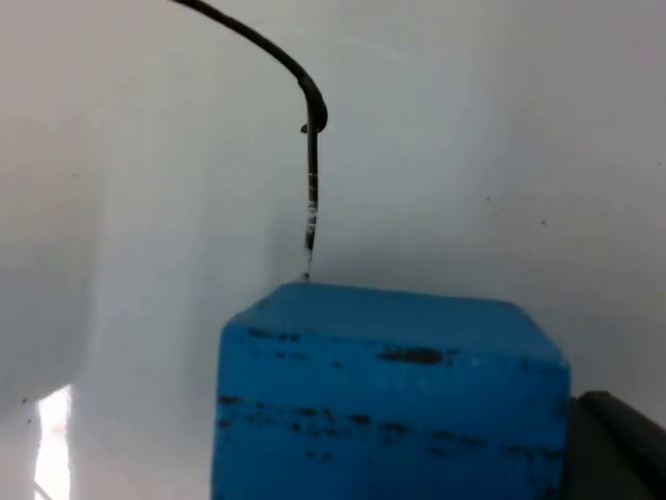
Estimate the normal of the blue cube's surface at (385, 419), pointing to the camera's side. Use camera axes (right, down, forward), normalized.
x=-0.14, y=-0.02, z=-0.99

